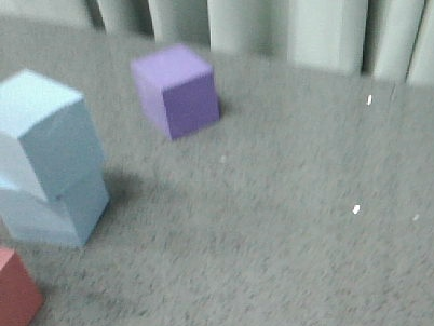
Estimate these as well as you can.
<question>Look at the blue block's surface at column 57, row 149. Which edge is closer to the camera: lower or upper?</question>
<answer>upper</answer>
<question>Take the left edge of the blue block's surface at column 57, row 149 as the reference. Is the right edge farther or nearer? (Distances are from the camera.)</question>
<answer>farther</answer>
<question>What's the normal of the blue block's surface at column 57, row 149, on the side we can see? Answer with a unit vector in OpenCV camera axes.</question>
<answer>x=0.82, y=0.30, z=-0.49</answer>
